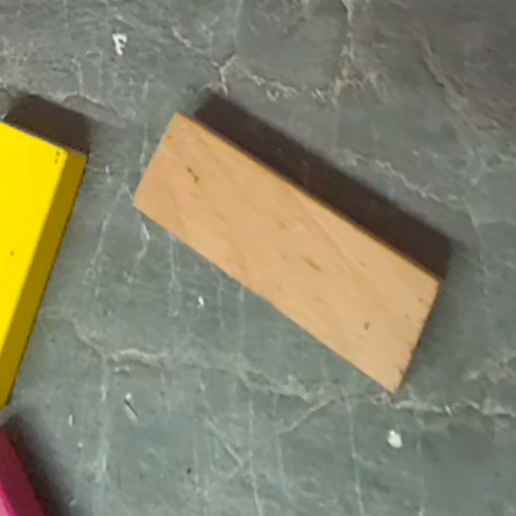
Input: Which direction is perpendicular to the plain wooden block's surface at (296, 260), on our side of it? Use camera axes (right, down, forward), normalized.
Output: (-0.24, 0.01, -0.97)
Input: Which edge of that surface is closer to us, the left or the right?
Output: the right edge
